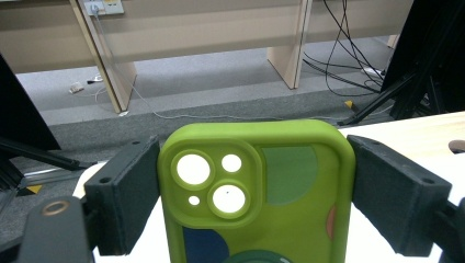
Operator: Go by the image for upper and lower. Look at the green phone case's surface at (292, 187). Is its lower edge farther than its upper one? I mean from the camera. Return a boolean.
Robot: True
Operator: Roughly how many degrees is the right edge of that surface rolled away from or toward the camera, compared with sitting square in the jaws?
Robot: Toward the camera by 1 degree
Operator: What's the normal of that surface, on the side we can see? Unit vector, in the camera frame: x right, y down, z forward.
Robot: x=-0.01, y=0.20, z=-0.98
